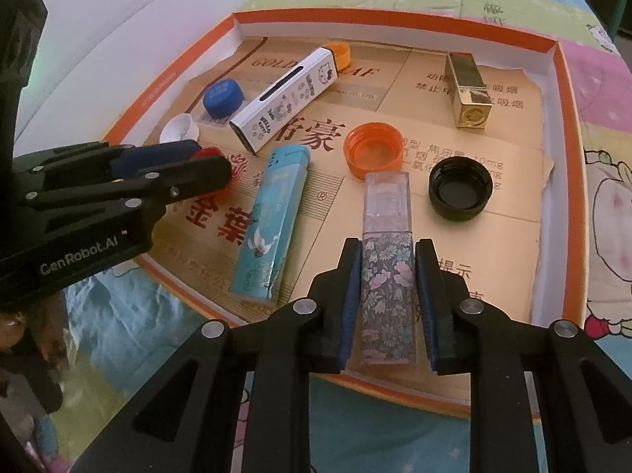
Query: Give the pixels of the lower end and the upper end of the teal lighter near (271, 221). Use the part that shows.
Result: (253, 300) and (295, 142)
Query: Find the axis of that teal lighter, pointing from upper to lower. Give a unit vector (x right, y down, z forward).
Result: [-0.19, 0.93, -0.32]
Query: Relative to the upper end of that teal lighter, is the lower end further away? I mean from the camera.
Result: no
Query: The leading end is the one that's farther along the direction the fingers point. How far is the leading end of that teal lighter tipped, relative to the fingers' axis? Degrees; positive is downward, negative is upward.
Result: -41
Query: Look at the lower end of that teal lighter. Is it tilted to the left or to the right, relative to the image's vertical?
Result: left
